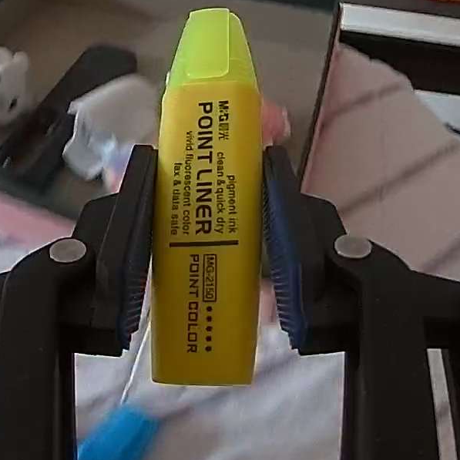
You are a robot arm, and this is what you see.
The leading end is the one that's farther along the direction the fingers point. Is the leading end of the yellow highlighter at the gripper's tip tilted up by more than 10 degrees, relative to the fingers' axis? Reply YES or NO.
YES
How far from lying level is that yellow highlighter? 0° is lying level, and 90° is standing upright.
14 degrees
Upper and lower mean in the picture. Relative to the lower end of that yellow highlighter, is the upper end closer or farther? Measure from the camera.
Farther
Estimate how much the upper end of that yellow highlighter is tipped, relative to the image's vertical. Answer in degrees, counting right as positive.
2
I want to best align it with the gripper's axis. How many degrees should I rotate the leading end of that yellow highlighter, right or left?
Turn it left by 2 degrees
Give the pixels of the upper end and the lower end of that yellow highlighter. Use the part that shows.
214,8 and 200,385
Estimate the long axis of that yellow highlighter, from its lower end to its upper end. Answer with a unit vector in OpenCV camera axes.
x=0.01, y=-0.95, z=0.31
